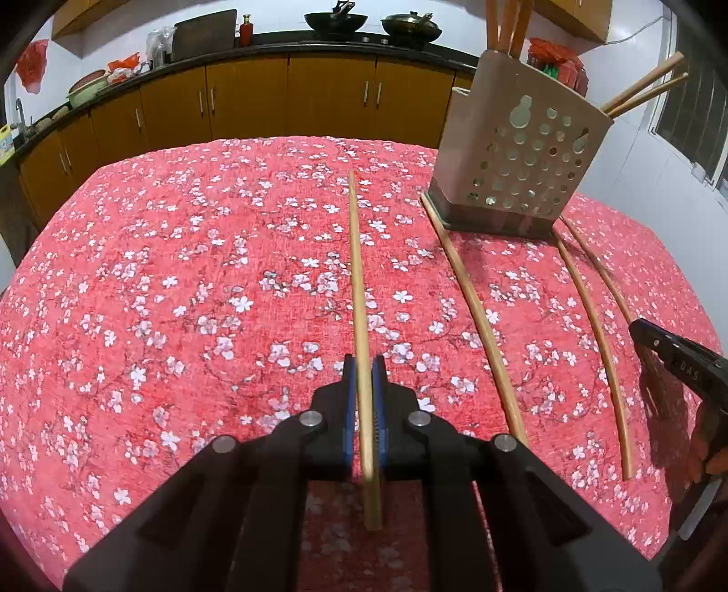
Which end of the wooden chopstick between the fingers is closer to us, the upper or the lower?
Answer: lower
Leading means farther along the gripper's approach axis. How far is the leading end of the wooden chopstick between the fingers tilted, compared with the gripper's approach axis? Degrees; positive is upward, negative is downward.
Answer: 31
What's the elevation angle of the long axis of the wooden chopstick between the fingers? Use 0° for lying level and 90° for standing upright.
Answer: 6 deg
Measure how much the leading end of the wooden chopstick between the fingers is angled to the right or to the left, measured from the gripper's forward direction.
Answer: left by 3 deg
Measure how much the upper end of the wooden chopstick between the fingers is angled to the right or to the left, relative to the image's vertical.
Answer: left by 4 deg
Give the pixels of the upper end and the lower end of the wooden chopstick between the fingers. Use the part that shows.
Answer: 351,170 and 374,530
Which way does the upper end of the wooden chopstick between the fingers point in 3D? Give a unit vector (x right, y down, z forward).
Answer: x=-0.06, y=-0.72, z=0.69
